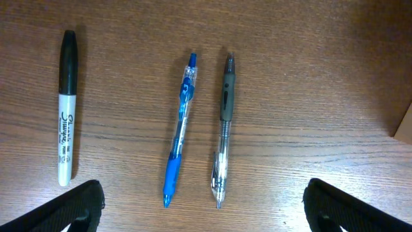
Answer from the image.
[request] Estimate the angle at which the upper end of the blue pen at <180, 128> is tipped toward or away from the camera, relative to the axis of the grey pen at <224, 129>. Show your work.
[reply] Ends: upper <193, 53>; lower <166, 207>
Axis, lower to upper (right, down, forward): x=0.19, y=-0.96, z=-0.22
Other ends: upper <232, 52>; lower <216, 208>
Other axis, lower to upper: x=0.07, y=-0.97, z=-0.24
Result: 0°
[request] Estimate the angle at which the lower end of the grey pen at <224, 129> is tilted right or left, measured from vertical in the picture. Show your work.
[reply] Ends: lower <216, 208>; upper <232, 52>
Result: 6° left
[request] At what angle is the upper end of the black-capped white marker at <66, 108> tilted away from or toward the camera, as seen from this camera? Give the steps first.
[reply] Ends: upper <69, 30>; lower <64, 185>
Axis, lower to upper (right, down, forward): x=0.17, y=-0.96, z=-0.21
Result: 15° toward
